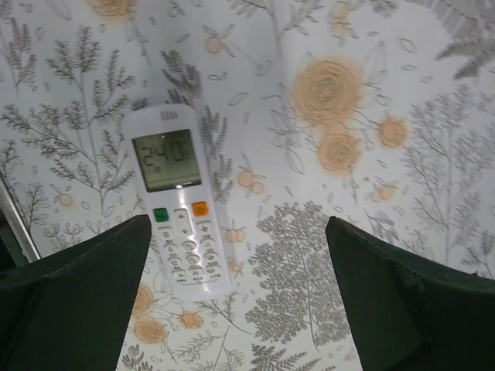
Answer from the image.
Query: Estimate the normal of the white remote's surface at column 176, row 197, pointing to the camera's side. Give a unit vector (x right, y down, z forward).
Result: (0.05, 0.36, -0.93)
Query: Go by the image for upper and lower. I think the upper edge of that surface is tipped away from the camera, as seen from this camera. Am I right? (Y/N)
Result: N
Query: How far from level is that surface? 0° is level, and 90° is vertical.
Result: 1°.
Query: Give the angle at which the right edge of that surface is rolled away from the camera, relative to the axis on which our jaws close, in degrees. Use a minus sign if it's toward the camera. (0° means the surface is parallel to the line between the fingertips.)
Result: 2
